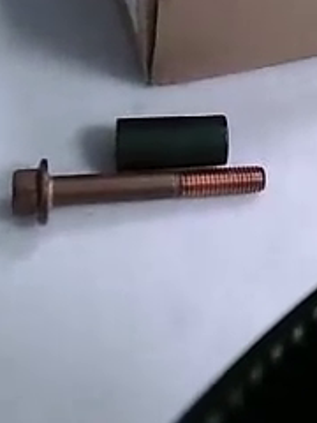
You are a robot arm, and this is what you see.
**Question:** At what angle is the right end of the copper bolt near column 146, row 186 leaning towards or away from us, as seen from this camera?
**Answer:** 4° away.

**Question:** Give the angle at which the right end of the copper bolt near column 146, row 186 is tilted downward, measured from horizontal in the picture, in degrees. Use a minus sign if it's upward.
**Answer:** -3

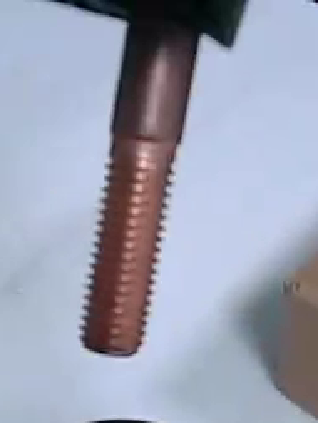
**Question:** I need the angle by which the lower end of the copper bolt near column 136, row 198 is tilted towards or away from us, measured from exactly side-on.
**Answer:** 2° towards.

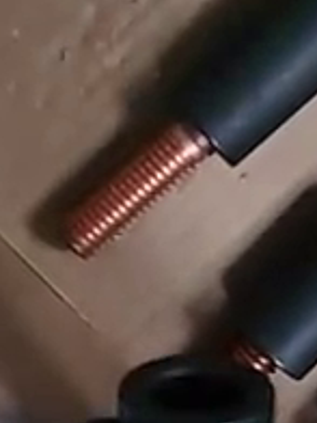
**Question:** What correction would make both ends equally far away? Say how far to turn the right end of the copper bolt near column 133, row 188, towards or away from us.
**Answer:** Turn it 9° away from us.

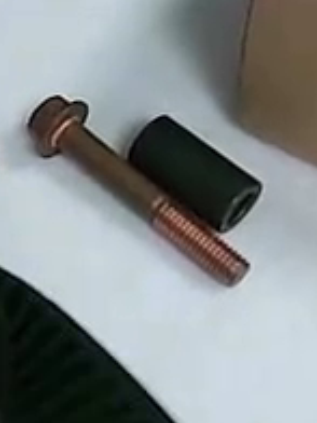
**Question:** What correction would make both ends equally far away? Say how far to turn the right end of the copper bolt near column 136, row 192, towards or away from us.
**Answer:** Turn it 17° away from us.

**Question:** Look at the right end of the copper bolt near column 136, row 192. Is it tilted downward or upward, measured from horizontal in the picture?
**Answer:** Down.

